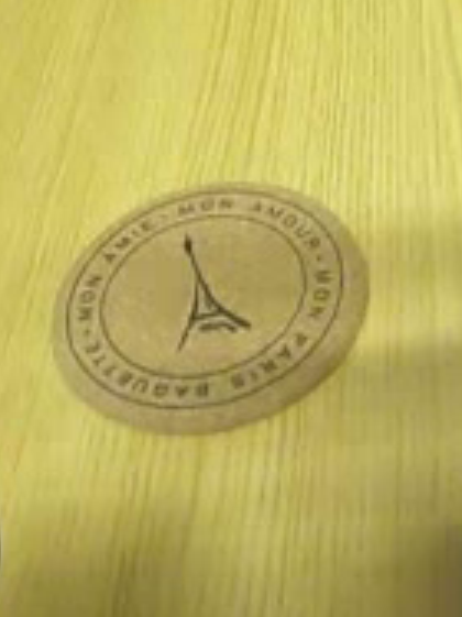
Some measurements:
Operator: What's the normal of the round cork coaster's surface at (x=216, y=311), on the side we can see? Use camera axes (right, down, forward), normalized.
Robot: x=-0.30, y=-0.53, z=-0.80
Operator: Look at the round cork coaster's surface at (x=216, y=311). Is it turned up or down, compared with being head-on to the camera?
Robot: Up
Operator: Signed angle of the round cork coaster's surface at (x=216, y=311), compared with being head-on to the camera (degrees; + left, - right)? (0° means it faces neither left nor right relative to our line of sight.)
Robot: 21
